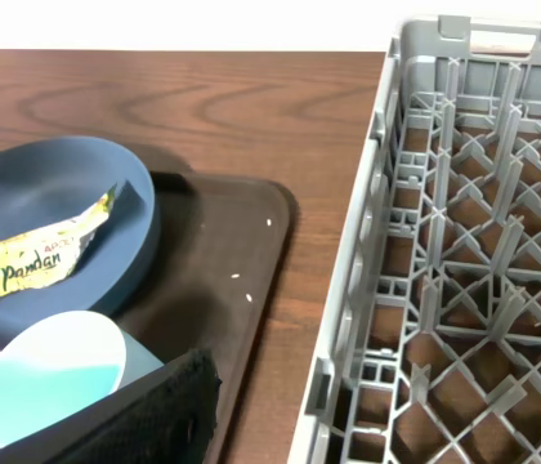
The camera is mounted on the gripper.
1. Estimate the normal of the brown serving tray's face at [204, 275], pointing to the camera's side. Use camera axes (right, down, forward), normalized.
(-0.28, -0.50, -0.82)
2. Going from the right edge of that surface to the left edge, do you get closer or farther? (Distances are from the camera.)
farther
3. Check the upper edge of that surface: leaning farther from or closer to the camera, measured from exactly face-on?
farther
